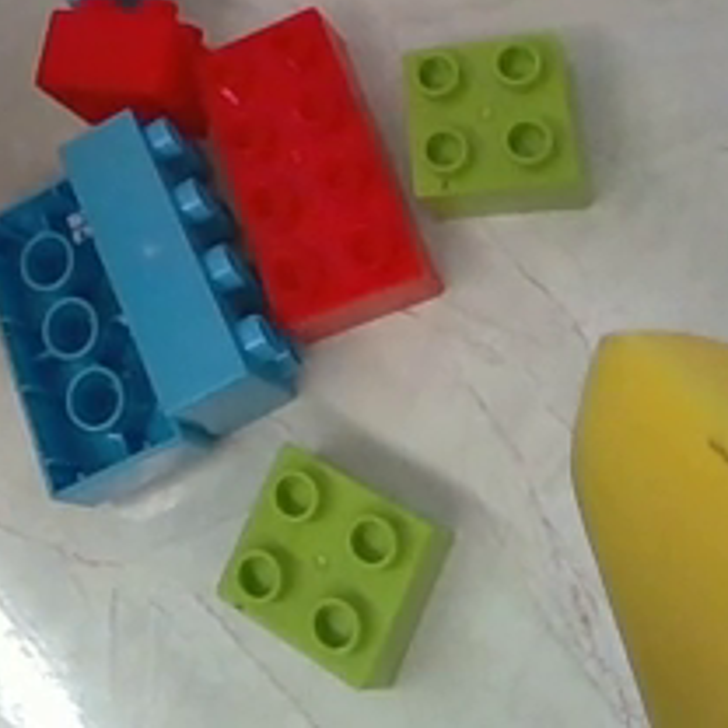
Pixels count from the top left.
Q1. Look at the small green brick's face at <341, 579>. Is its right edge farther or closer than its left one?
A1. closer

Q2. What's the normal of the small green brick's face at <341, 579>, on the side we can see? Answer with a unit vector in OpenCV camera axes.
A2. [-0.25, -0.18, -0.95]

